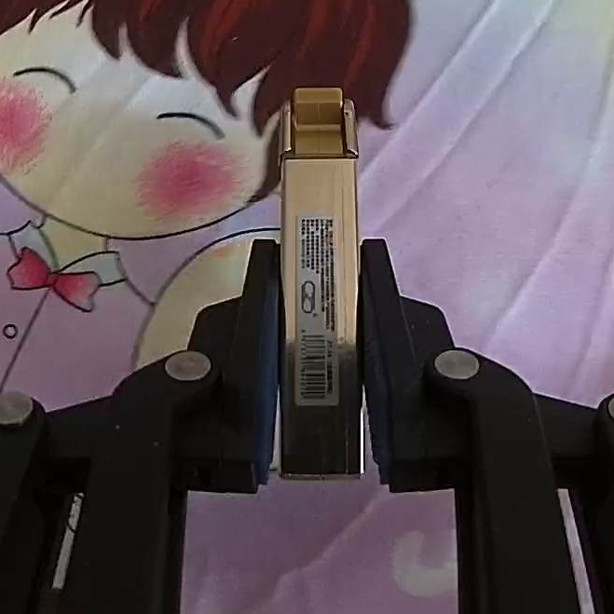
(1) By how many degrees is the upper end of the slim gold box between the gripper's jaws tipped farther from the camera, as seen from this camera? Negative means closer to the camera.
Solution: 13
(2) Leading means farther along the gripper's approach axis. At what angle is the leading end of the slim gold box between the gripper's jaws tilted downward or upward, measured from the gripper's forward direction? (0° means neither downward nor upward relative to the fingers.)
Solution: 46° up
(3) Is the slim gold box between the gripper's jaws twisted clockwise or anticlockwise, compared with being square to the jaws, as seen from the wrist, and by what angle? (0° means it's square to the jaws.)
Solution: 0°
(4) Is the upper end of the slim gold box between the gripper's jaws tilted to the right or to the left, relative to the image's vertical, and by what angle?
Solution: 1° left
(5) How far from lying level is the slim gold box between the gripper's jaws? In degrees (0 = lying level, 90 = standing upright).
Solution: 1°
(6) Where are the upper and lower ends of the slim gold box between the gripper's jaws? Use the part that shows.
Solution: (317, 87) and (322, 479)
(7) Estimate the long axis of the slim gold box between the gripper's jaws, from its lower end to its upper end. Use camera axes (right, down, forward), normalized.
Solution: x=0.00, y=-0.99, z=0.16
